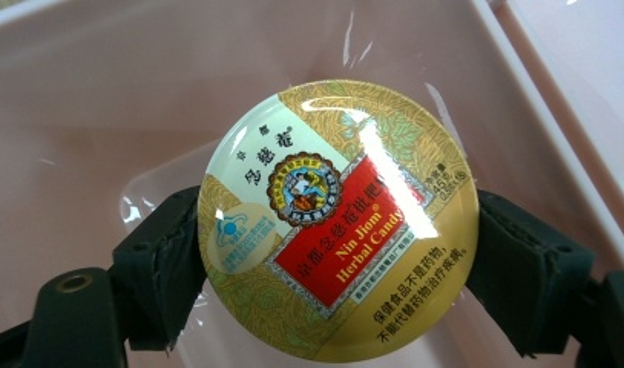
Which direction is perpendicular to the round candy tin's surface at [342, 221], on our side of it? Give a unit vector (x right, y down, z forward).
x=0.05, y=0.01, z=-1.00
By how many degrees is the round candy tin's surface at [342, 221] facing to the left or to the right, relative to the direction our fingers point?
0°
